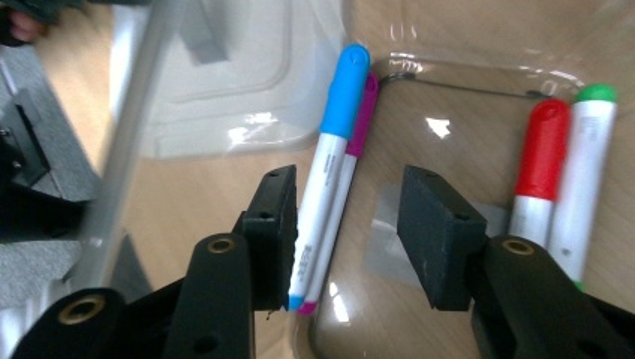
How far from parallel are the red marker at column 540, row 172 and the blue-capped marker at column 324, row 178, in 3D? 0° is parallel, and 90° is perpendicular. 5°.
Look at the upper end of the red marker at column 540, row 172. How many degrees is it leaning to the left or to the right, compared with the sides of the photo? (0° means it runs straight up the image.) 11° right.
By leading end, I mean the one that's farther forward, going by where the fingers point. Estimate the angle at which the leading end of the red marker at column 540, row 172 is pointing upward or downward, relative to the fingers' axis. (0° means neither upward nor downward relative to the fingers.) 69° up.
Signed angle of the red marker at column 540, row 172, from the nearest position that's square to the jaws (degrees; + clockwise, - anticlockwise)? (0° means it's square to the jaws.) 14
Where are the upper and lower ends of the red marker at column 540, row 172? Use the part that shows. column 554, row 99 and column 527, row 242
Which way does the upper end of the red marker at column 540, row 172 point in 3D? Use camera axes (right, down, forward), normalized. (0.22, -0.97, 0.05)
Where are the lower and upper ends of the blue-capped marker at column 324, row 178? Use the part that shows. column 291, row 310 and column 356, row 44
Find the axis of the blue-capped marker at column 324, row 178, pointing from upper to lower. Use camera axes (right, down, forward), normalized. (-0.24, 0.97, 0.04)
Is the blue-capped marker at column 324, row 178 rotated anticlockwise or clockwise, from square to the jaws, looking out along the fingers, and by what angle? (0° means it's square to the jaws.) 14° clockwise.
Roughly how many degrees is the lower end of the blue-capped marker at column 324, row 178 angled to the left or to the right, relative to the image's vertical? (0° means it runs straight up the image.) 14° left.
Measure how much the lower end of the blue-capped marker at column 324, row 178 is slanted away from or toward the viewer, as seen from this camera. 2° away.
